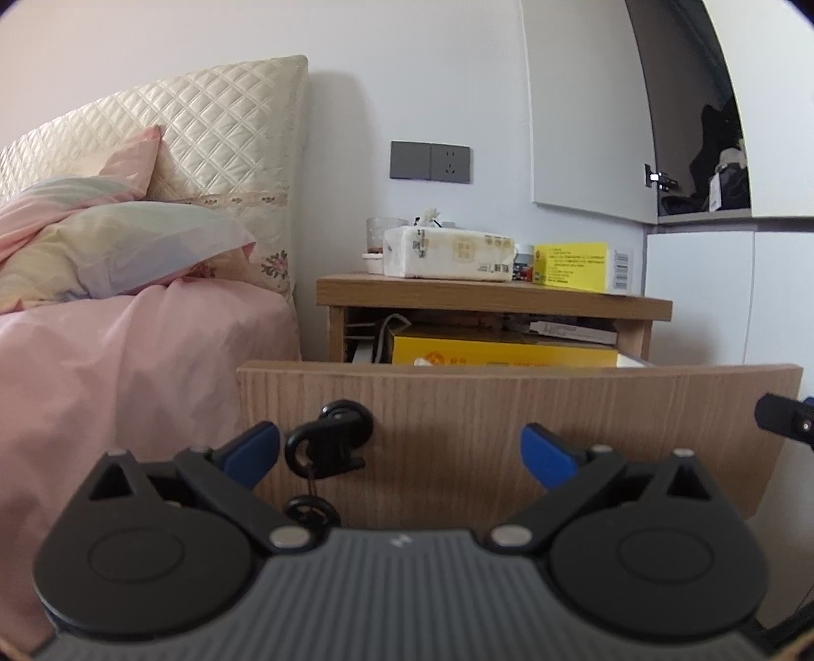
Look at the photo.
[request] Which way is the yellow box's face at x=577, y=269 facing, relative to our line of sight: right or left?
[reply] left
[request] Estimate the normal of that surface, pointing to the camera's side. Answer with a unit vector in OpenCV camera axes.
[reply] x=-0.99, y=-0.01, z=-0.17
